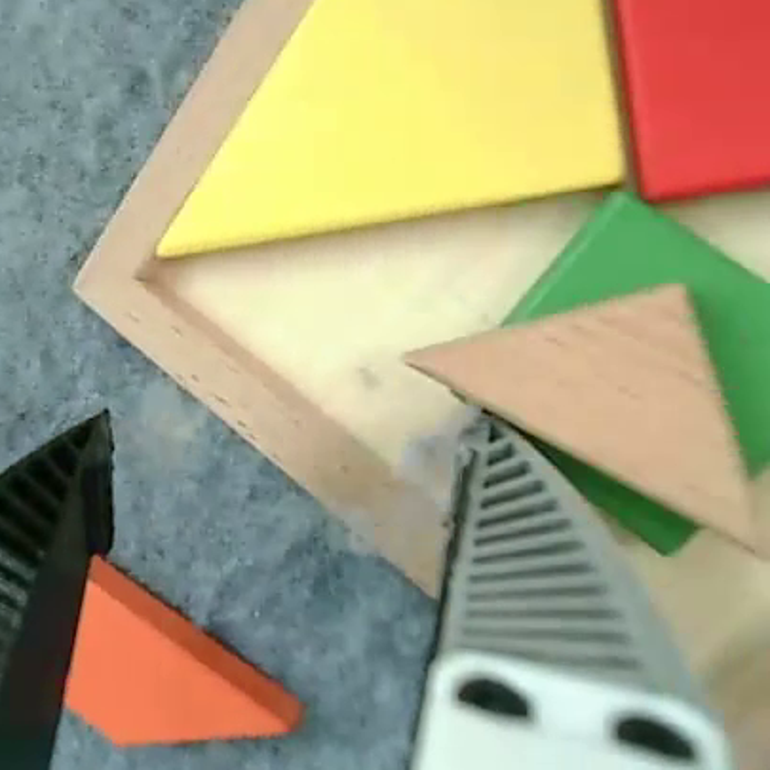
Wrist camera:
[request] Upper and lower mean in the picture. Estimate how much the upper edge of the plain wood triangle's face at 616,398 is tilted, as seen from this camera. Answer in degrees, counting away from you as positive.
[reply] 11
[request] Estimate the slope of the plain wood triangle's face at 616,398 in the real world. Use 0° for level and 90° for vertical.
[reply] 24°
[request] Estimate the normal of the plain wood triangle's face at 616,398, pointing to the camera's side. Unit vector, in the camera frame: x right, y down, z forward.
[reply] [-0.01, -0.19, -0.98]
